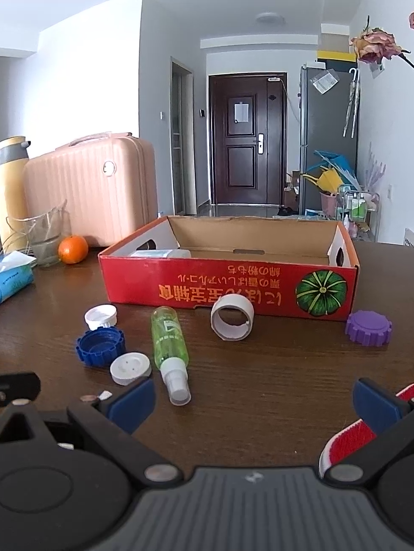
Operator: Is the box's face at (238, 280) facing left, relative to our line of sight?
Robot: yes
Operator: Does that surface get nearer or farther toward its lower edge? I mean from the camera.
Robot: farther
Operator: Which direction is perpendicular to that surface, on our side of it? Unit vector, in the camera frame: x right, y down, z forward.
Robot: [-0.29, 0.43, -0.85]
